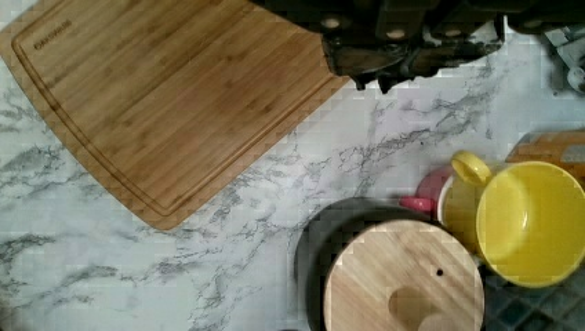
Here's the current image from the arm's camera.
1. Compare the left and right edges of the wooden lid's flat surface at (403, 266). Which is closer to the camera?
The left edge.
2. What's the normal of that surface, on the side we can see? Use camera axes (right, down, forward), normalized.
[0.11, -0.03, -0.99]
